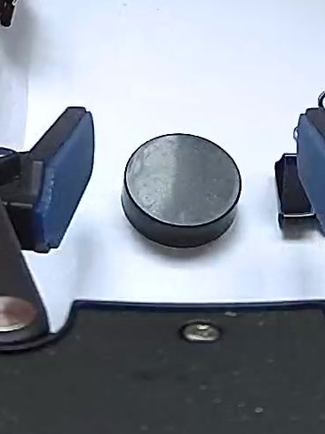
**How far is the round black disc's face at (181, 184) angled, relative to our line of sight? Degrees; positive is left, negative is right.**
-6

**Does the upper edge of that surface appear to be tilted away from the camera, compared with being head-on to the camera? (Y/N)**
Y

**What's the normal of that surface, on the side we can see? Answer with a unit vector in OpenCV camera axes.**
(0.07, -0.52, -0.85)

